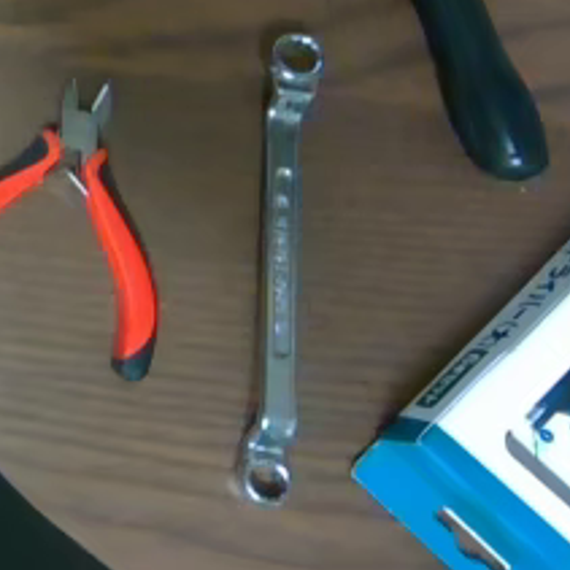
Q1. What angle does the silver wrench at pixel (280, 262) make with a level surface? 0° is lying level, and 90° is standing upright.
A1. 0 deg

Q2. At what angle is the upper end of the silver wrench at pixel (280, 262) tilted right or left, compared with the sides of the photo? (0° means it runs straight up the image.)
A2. 2 deg right

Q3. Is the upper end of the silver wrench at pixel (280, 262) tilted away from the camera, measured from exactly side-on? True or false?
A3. true

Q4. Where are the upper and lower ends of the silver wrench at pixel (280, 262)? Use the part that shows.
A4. (288, 33) and (271, 507)

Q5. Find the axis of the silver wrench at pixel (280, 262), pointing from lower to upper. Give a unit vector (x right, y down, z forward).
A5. [0.08, -0.99, 0.12]

